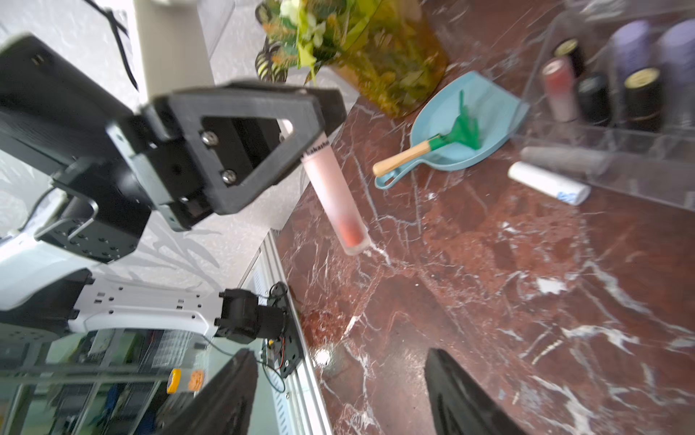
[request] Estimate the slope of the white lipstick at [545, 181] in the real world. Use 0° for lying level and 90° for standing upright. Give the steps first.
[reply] Ends: right [586, 199]; left [510, 167]
Axis, left to right (right, down, forward): [0.39, 0.51, -0.77]
Up: [-0.72, -0.34, -0.60]
Result: 1 deg
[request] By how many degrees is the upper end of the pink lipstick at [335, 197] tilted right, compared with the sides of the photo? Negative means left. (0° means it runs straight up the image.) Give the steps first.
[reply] Ends: upper [310, 139]; lower [360, 253]
Result: -24
